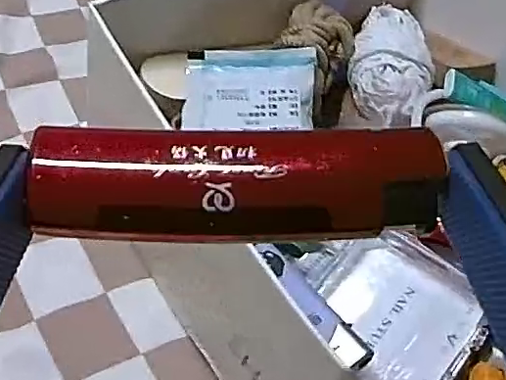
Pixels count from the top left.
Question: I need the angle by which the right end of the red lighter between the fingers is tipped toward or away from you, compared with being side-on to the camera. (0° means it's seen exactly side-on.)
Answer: 2 deg away from me.

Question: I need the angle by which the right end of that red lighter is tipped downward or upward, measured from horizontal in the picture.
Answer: 0 deg.

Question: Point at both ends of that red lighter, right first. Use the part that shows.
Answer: (x=447, y=176) and (x=27, y=180)

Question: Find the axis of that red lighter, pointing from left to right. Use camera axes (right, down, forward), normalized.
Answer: x=1.00, y=-0.01, z=0.06

